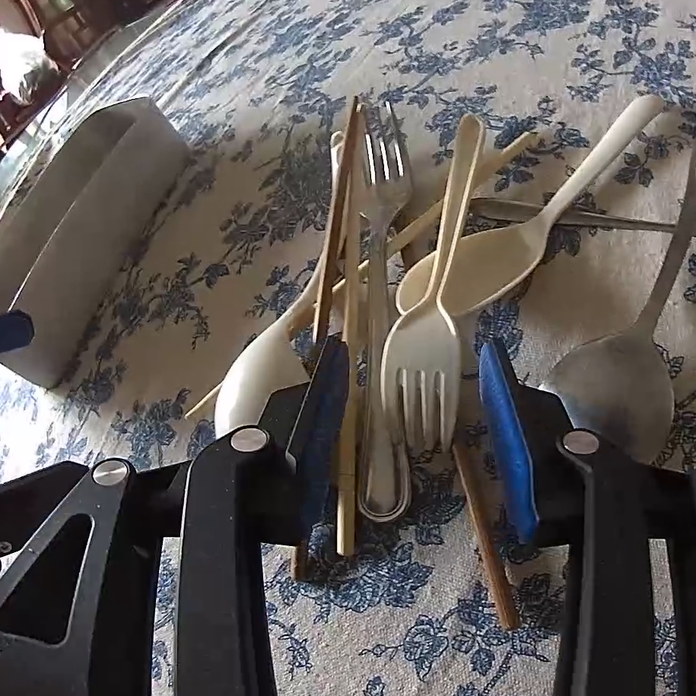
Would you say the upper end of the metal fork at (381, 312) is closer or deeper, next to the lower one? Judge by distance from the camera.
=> Deeper.
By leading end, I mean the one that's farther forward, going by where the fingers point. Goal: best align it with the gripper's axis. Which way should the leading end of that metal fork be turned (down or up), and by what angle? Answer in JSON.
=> {"turn": "down", "degrees": 37}
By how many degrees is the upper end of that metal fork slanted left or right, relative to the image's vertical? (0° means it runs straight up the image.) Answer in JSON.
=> {"direction": "right", "degrees": 1}
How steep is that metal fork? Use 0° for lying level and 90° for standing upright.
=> 0°.
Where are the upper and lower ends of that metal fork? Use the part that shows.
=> (386, 102) and (380, 521)
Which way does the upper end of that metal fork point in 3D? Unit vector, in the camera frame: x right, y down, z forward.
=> (0.05, -0.91, 0.41)
